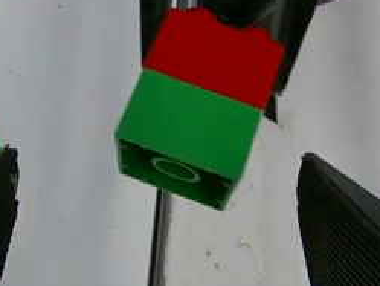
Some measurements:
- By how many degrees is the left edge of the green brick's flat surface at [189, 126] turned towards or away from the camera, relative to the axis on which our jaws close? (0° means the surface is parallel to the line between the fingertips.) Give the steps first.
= Normal (right, down, forward): [0.07, -0.29, -0.95]
Line between the fingertips: [1.00, 0.01, 0.01]
Result: towards by 3°
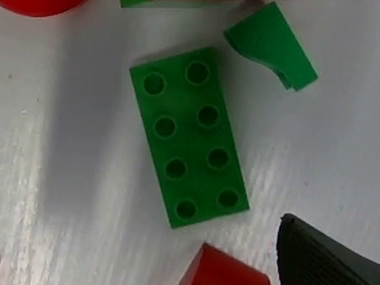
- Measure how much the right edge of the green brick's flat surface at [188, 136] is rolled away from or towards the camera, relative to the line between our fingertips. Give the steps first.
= Normal (right, down, forward): [0.05, 0.10, -0.99]
Line between the fingertips: [1.00, 0.01, 0.07]
Result: towards by 1°
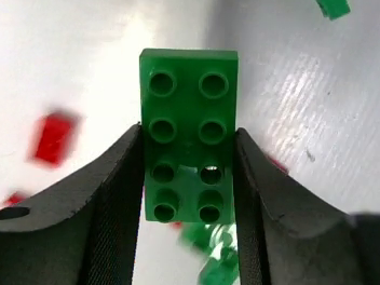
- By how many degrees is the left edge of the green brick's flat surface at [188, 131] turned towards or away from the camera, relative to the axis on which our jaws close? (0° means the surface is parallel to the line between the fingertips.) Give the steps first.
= Normal (right, down, forward): [-0.06, 0.44, -0.90]
Line between the fingertips: [1.00, 0.01, -0.04]
Result: away by 1°
